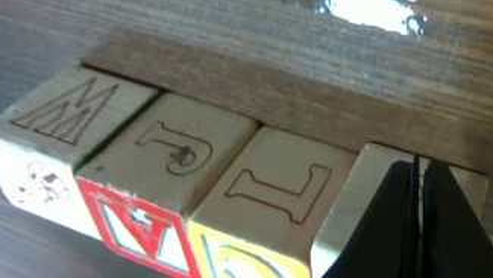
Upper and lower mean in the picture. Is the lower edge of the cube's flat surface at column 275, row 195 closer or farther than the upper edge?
closer
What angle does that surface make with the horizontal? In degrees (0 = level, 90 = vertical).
87 degrees
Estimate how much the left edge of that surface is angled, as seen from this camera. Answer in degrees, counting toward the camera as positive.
-7
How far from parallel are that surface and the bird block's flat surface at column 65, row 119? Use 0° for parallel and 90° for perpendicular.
3 degrees
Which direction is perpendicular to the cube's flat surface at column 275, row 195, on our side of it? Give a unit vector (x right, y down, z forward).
(-0.13, -0.64, -0.75)
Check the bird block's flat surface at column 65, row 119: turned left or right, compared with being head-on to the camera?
left
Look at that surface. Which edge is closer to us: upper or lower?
lower
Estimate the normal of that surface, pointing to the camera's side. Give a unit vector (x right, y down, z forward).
(-0.12, -0.68, -0.72)
